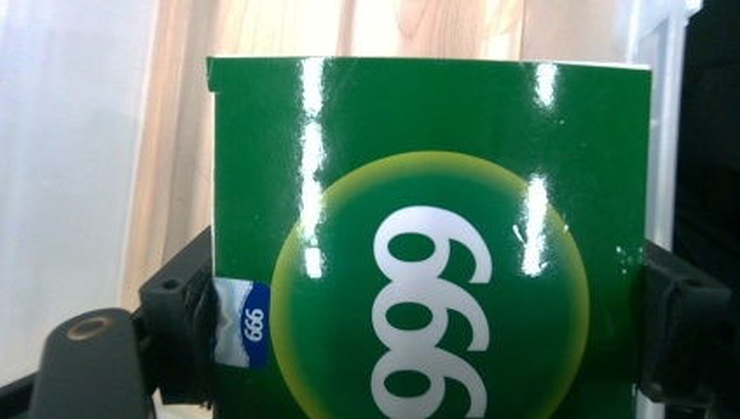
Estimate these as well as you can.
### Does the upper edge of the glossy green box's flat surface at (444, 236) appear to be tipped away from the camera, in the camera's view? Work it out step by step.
Normal (right, down, forward): (-0.04, 0.07, -1.00)
Result: No

